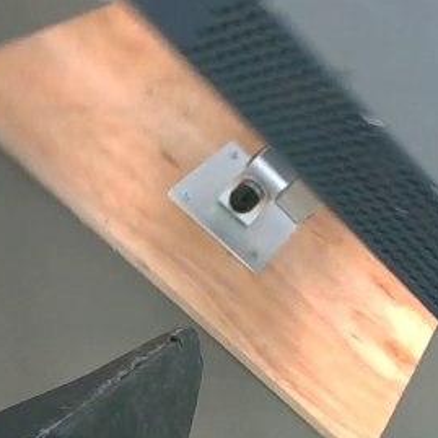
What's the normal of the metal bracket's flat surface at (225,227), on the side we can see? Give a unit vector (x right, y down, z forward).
x=0.40, y=-0.51, z=-0.76

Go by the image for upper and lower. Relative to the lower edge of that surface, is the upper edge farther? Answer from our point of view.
Yep

